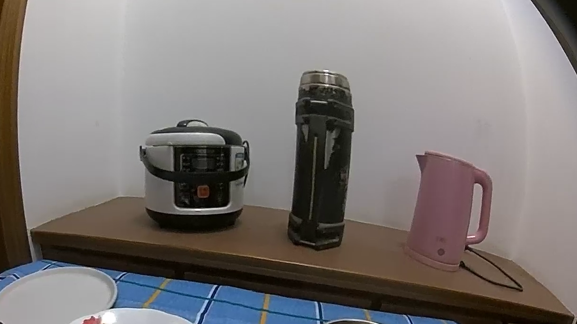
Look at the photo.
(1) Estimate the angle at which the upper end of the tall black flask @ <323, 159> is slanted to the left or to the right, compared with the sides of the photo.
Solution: To the right by 5°.
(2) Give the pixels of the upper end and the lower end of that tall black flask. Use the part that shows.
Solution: <326, 70> and <312, 248>
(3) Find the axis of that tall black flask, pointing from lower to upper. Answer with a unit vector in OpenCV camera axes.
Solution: x=0.10, y=-1.00, z=-0.01
